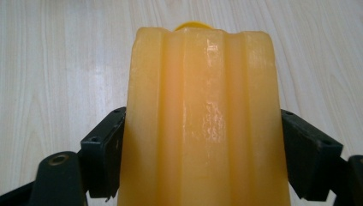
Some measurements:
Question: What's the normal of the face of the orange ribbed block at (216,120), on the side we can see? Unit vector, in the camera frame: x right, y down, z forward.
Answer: [0.03, -0.22, -0.98]

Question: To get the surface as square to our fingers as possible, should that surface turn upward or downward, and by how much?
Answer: Turn it downward by 30 degrees.

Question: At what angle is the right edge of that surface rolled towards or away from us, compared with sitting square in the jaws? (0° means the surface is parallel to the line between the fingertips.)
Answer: Away from us by 1 degree.

